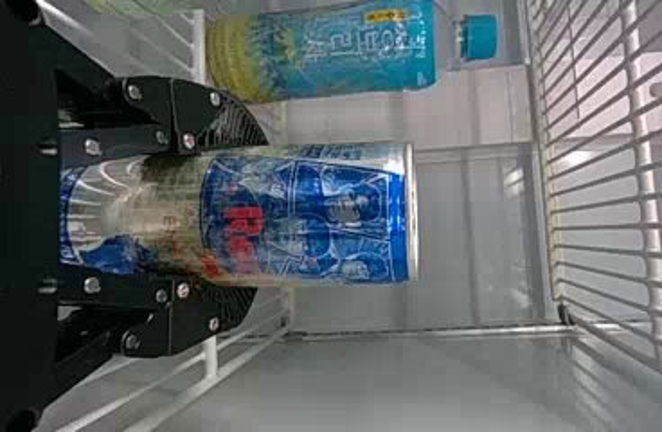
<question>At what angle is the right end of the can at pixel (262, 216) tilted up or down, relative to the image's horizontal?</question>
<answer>up by 1 deg</answer>
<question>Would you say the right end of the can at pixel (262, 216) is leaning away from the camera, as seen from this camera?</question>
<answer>no</answer>
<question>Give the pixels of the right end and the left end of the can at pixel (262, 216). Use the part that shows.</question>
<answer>(418, 214) and (61, 220)</answer>
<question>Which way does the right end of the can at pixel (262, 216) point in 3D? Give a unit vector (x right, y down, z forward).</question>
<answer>x=0.97, y=-0.02, z=-0.25</answer>
